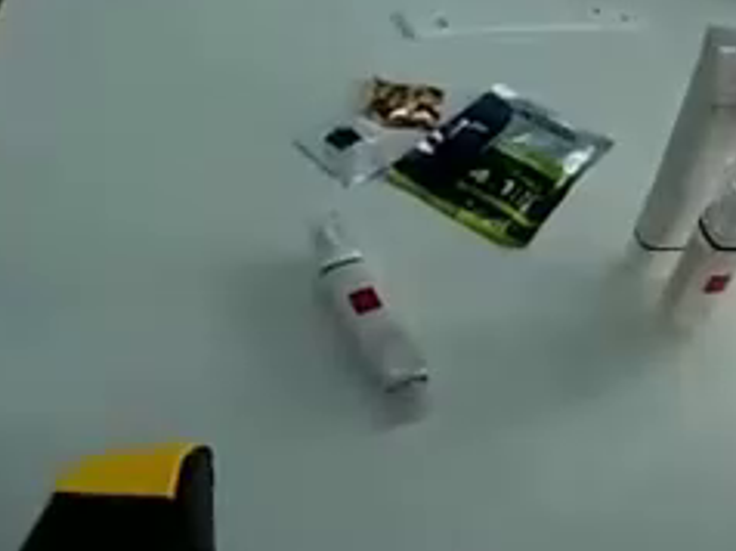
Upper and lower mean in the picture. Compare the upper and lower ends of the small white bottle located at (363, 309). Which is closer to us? The lower end.
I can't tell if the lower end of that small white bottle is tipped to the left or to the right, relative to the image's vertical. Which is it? To the right.
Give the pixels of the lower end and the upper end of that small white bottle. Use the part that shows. (413, 395) and (317, 221)
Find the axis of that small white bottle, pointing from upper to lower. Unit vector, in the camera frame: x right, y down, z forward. (0.40, 0.72, -0.57)
